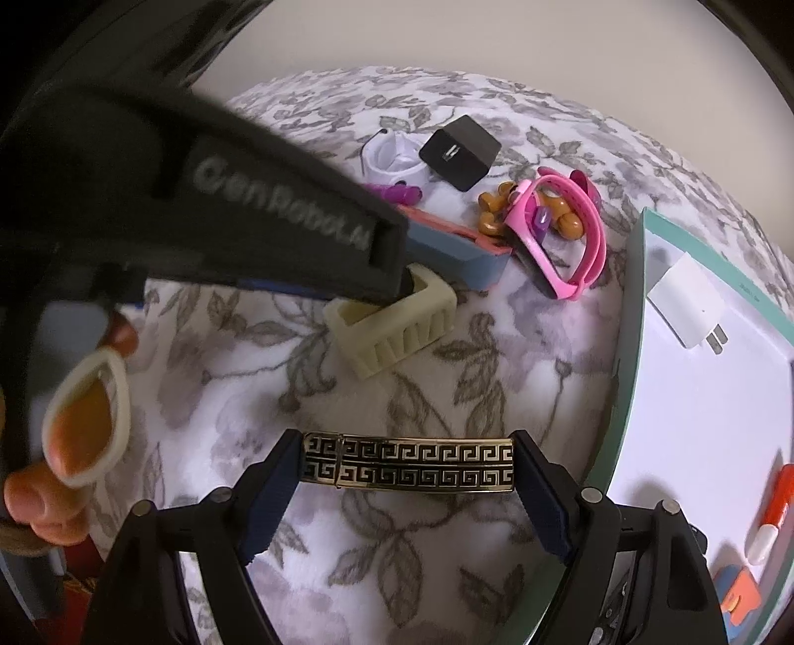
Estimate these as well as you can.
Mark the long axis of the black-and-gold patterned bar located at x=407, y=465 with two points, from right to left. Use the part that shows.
x=515, y=466 and x=299, y=455
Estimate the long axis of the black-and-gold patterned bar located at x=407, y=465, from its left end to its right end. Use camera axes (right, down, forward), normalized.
(0.99, 0.01, -0.11)
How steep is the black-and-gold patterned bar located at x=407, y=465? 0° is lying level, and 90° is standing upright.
3 degrees.
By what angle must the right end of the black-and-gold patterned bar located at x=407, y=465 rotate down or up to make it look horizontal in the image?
Turn it up by 3 degrees.
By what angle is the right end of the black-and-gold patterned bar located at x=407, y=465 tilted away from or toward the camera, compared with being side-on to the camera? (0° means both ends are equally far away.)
Toward by 4 degrees.
